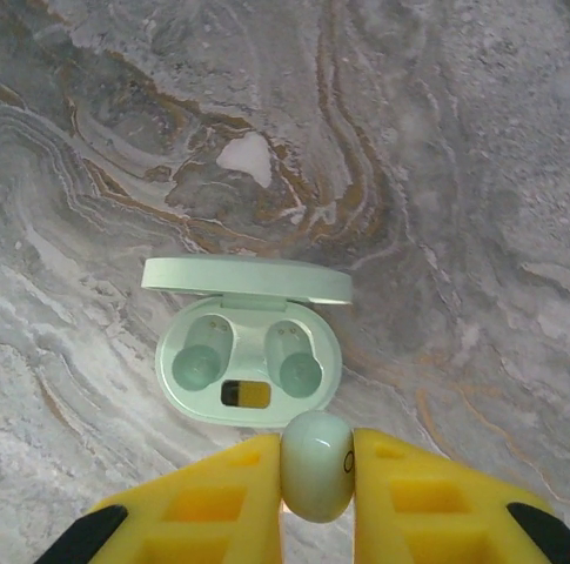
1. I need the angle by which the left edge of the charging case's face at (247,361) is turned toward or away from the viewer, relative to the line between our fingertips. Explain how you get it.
Normal (right, down, forward): x=-0.04, y=-0.14, z=-0.99
Line between the fingertips: x=1.00, y=-0.02, z=-0.06
Result: 2° toward
